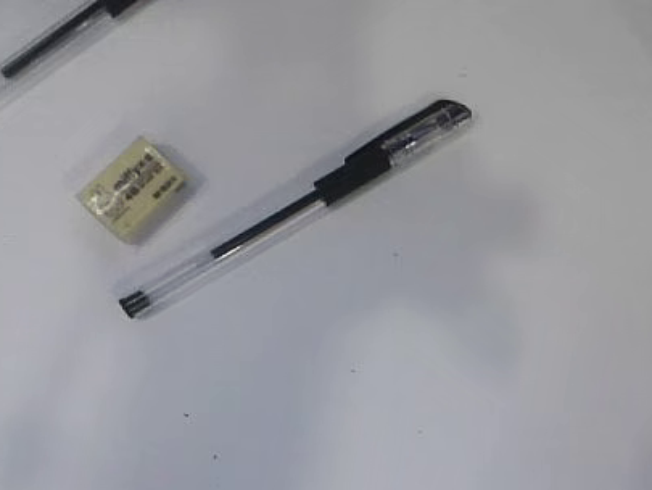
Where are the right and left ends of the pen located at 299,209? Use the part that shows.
467,105 and 127,314
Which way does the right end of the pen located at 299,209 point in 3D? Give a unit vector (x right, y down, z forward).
(0.84, -0.53, 0.11)
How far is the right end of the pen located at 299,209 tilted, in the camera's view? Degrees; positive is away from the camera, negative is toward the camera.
6
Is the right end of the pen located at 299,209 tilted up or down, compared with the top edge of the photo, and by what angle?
Up by 32 degrees
